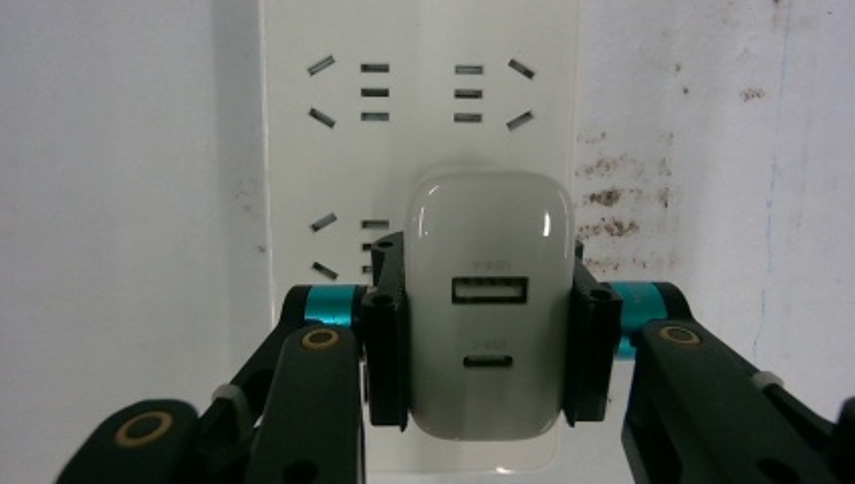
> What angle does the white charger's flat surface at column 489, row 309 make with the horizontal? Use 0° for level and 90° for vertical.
3 degrees.
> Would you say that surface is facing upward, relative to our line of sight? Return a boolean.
False
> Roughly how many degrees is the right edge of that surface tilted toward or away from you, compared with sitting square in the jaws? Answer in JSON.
{"direction": "toward", "degrees": 1}
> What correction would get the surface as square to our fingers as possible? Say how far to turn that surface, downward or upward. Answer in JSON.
{"turn": "down", "degrees": 9}
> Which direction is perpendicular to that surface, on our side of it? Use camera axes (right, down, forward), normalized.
[-0.01, 0.15, -0.99]
